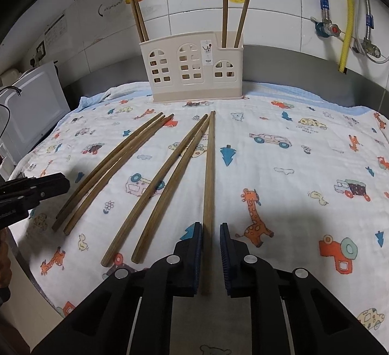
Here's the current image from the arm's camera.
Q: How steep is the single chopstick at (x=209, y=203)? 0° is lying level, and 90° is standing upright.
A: 1°
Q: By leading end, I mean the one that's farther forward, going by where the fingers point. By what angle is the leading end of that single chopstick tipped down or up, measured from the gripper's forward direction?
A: Up by 36°
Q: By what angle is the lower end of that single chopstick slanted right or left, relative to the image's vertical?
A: Left by 2°
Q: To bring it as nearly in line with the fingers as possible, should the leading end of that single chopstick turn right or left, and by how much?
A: Turn it left by 2°
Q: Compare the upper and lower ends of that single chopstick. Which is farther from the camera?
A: Upper
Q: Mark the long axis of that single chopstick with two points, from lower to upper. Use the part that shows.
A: (x=205, y=295) and (x=212, y=111)
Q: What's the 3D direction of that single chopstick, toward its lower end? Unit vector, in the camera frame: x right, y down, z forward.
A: x=-0.09, y=0.75, z=-0.66
